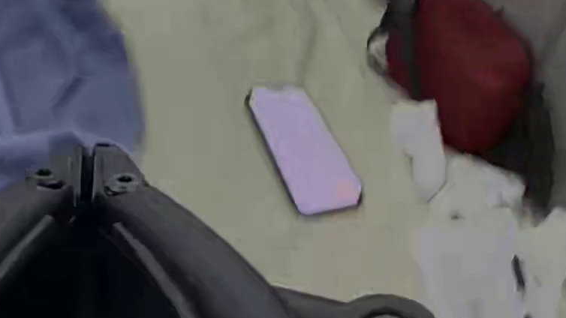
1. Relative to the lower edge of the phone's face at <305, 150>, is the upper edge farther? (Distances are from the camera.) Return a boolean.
true
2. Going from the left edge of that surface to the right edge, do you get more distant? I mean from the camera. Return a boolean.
true
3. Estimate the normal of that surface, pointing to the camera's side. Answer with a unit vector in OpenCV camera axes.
[0.38, -0.65, -0.66]
